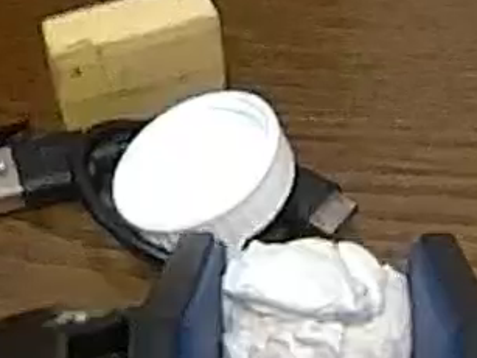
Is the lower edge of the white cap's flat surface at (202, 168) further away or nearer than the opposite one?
Nearer.
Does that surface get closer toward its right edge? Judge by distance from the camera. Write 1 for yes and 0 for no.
1
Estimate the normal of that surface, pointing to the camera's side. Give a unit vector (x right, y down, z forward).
[-0.38, -0.54, -0.75]
